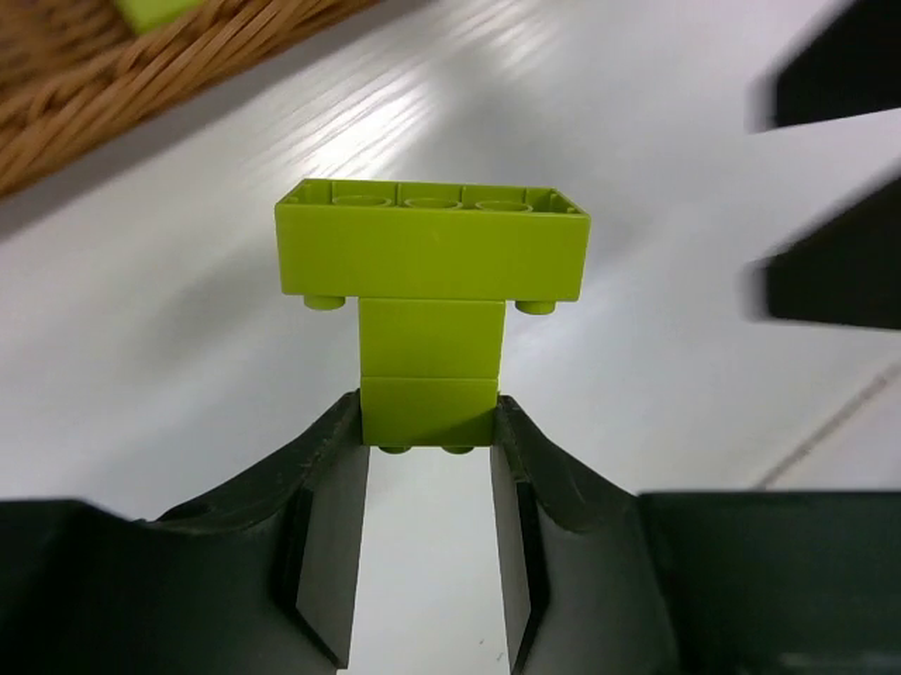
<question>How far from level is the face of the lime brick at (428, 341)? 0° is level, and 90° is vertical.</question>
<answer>19°.</answer>
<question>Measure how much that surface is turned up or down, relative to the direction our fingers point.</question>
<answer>Up by 22°.</answer>
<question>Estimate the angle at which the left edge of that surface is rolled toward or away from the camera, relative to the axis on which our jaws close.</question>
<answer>Toward the camera by 4°.</answer>
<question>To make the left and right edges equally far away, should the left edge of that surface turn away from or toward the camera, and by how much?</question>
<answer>Turn it away from the camera by 2°.</answer>
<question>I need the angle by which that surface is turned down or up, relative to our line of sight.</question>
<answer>Down by 29°.</answer>
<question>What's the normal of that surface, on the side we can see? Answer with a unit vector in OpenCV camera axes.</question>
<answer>(0.07, 0.47, -0.88)</answer>
